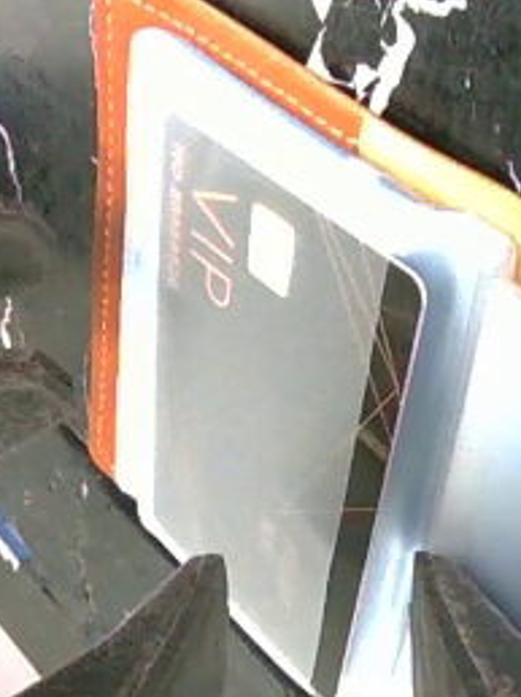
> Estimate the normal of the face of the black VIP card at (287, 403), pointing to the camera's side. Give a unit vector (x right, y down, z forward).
x=-0.79, y=0.30, z=-0.54
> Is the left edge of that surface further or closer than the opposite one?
Further
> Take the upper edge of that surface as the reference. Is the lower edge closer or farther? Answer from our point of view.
Farther
